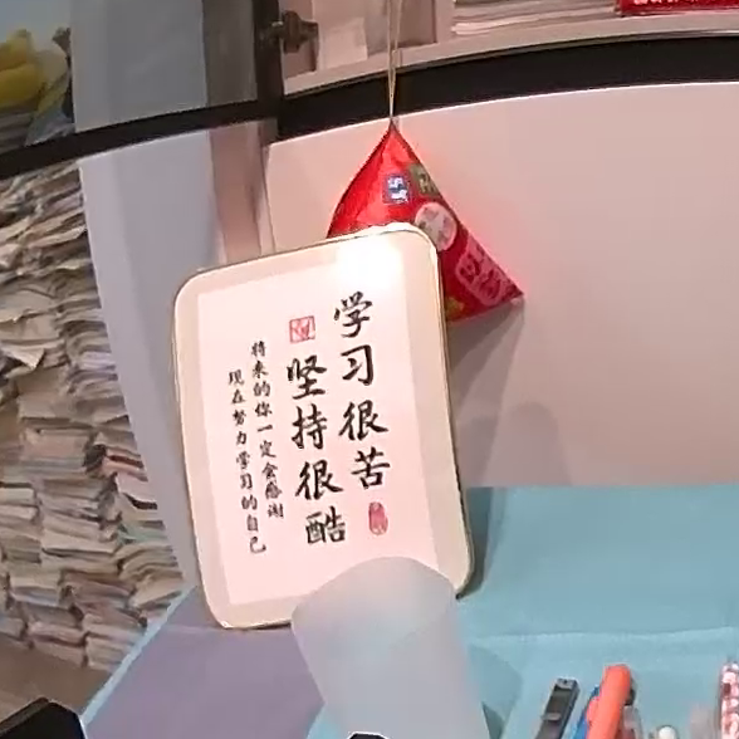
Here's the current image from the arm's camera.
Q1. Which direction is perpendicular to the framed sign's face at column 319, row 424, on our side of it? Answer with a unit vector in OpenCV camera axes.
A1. x=-0.23, y=-0.13, z=-0.96

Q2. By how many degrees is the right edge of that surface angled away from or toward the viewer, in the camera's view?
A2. Toward by 17 degrees

